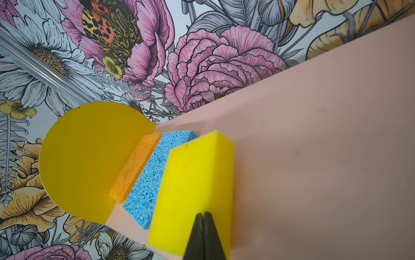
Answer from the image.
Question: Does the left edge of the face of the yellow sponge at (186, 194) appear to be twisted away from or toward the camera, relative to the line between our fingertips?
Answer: away

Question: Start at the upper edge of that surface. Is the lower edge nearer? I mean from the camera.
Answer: yep

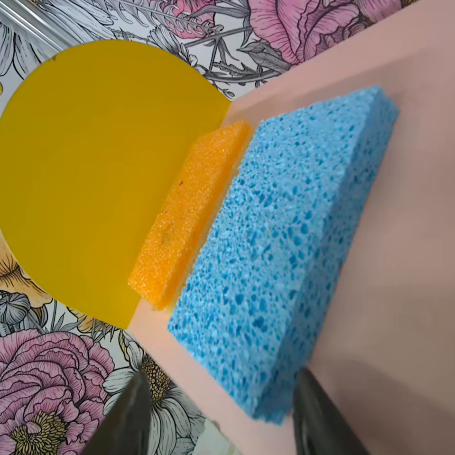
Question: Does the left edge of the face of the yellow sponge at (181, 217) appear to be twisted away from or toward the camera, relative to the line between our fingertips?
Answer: away

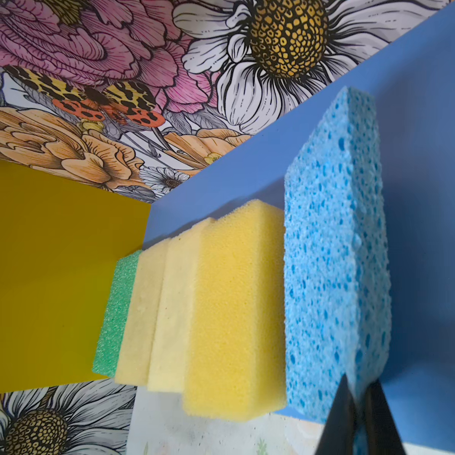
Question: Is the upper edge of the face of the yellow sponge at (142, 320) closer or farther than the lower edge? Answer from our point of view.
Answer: farther

